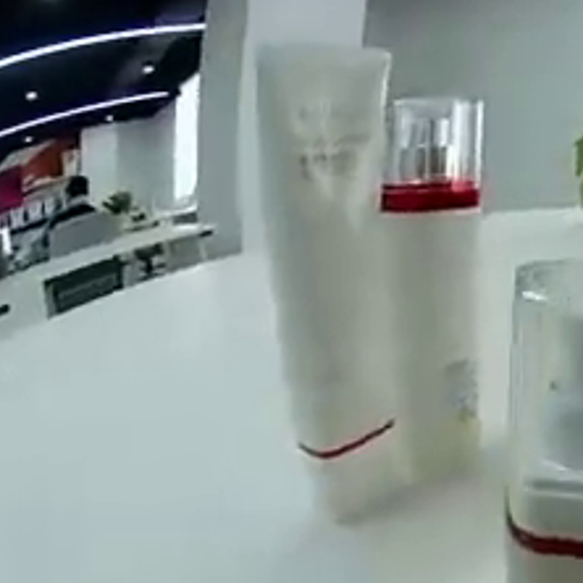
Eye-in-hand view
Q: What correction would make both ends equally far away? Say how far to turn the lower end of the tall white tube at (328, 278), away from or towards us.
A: Turn it 10 deg towards us.
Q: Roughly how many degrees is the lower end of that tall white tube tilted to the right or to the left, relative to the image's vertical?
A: 4 deg right.
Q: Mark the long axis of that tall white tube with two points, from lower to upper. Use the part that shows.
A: (361, 516) and (329, 40)
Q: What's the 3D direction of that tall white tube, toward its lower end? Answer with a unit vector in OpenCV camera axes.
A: (0.13, 0.98, 0.16)
